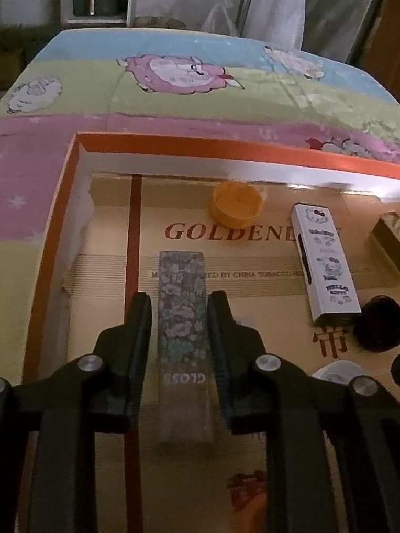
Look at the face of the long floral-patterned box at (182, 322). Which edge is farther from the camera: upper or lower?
the upper edge

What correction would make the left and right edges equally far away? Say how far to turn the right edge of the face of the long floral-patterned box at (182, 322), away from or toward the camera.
turn it toward the camera by 3 deg

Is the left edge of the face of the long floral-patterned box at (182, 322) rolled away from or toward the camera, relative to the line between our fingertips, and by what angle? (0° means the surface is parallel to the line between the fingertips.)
toward the camera by 2 deg

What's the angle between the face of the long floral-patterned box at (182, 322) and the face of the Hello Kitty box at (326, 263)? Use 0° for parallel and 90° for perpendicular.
7 deg

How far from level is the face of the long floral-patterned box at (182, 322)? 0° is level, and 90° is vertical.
5 deg

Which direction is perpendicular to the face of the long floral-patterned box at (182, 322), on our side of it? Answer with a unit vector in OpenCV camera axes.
x=0.10, y=-0.51, z=-0.86

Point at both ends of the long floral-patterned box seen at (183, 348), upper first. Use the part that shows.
(180, 250) and (186, 445)

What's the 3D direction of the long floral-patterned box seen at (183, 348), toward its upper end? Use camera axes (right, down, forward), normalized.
x=-0.06, y=-0.87, z=0.49

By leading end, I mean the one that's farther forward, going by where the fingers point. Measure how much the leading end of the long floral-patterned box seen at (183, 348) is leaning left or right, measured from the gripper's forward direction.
left by 2 deg

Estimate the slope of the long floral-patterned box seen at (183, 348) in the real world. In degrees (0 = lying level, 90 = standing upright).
3 deg

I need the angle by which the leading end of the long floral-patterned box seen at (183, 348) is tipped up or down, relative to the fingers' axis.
up by 37 deg

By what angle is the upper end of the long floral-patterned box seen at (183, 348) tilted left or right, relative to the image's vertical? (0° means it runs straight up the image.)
left by 2 deg

